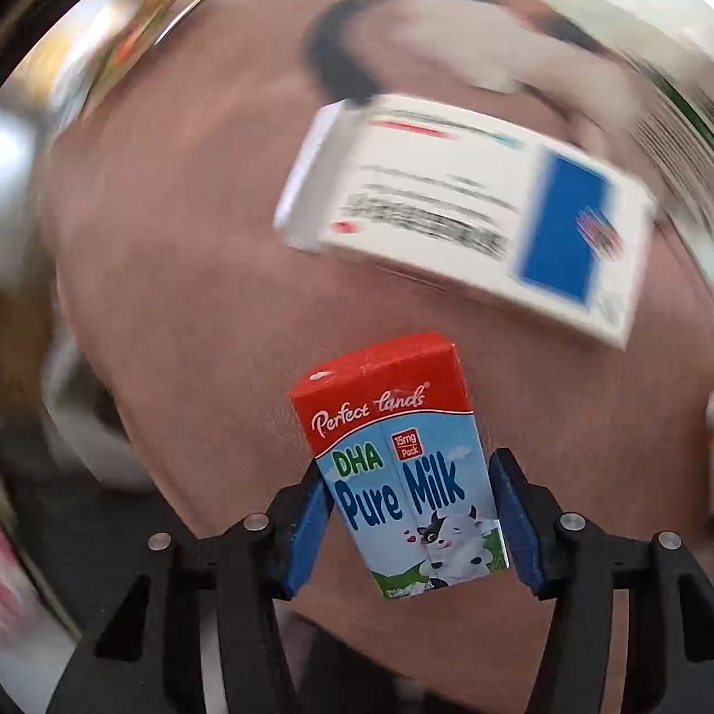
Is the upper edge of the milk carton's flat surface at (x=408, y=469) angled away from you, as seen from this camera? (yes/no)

No.

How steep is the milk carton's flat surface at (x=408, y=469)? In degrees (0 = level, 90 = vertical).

7°.

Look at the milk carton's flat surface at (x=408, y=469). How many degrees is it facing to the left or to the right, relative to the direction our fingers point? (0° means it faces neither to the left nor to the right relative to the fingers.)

Right by 2°.

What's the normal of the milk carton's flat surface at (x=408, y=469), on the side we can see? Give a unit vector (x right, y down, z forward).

(-0.12, 0.11, -0.99)

